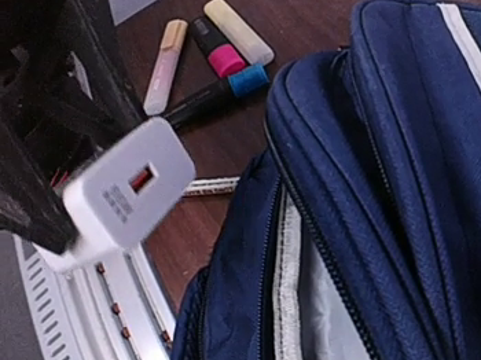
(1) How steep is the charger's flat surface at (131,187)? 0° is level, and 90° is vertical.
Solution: 67°.
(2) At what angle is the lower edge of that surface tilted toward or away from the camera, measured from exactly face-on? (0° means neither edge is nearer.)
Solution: 20° toward.
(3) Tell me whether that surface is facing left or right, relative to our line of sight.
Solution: Right.
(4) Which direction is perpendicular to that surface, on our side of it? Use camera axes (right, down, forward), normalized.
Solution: x=0.72, y=-0.29, z=-0.63
